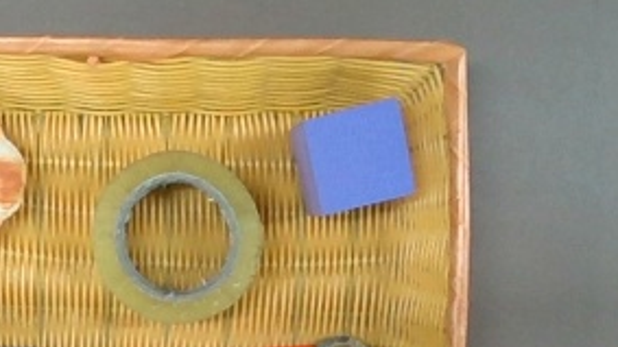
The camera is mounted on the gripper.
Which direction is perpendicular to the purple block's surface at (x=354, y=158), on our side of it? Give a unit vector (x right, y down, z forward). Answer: x=0.11, y=-0.09, z=-0.99
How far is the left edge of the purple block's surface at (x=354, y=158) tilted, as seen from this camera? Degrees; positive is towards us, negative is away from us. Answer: 9
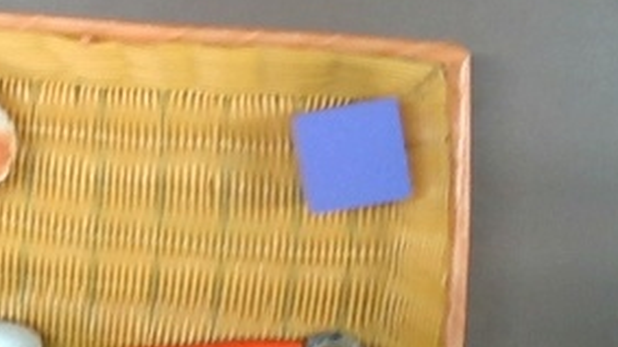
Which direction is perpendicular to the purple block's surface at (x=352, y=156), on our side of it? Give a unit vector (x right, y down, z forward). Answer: x=0.04, y=0.03, z=-1.00
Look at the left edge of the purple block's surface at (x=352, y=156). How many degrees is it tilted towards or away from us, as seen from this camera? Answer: 5 degrees towards.
